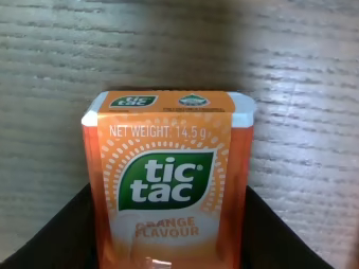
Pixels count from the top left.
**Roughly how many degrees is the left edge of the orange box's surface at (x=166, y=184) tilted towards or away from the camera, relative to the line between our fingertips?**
5 degrees towards the camera

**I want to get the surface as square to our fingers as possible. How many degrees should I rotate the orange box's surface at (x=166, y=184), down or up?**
turn it 18 degrees down

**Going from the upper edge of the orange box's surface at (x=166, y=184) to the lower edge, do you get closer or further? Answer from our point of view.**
further

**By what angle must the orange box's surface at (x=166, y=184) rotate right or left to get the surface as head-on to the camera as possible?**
turn it 2 degrees left

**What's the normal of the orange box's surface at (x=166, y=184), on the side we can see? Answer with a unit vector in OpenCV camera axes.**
x=0.07, y=0.31, z=-0.95

